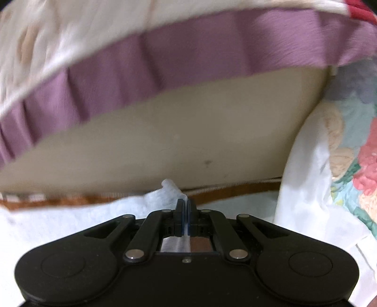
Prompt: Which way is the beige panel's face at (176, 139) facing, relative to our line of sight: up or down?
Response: down

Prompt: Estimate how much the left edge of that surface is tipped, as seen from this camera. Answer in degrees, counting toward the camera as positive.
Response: 5

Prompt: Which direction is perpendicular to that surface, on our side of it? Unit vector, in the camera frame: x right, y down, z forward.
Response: [0.12, 0.68, -0.73]

